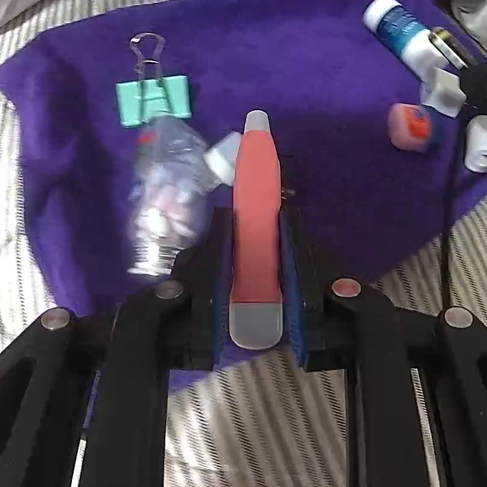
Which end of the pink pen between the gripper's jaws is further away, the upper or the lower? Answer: the upper end
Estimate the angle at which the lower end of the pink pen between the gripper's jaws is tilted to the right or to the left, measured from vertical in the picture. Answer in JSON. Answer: {"direction": "left", "degrees": 1}
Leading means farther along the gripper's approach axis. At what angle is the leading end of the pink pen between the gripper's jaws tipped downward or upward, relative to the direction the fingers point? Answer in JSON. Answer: {"direction": "up", "degrees": 40}
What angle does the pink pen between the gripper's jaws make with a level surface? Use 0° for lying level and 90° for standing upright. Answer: 2 degrees
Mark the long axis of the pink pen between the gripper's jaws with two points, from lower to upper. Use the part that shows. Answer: (254, 349) and (257, 111)
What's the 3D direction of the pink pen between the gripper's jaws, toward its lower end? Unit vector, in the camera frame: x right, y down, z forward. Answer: (-0.03, 0.96, -0.27)
